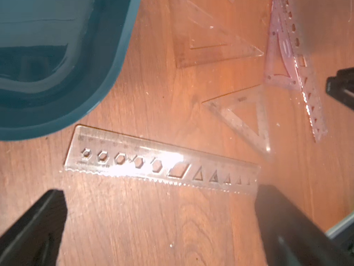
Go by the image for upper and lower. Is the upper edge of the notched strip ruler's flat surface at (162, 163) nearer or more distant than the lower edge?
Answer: nearer
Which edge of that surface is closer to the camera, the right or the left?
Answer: left
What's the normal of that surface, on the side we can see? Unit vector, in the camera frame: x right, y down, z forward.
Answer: x=0.49, y=0.24, z=-0.84
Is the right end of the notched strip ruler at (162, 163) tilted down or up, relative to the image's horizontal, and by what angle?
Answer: down by 10 degrees
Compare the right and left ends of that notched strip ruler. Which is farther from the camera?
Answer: right
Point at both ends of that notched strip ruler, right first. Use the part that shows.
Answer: (259, 180) and (69, 146)
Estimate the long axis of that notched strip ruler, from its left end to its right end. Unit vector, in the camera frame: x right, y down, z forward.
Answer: x=0.83, y=0.18, z=0.54
